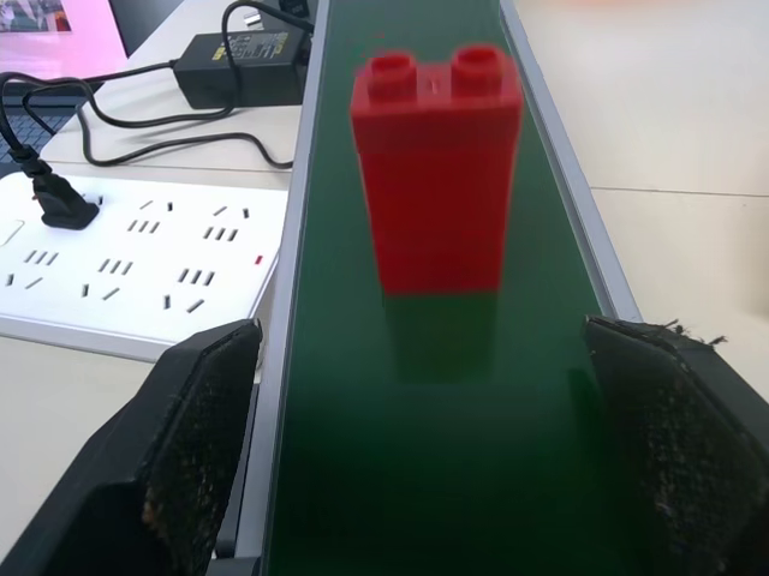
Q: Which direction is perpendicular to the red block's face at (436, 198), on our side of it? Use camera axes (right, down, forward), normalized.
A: (-0.09, 0.72, -0.68)
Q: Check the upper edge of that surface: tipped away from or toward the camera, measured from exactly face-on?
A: toward the camera
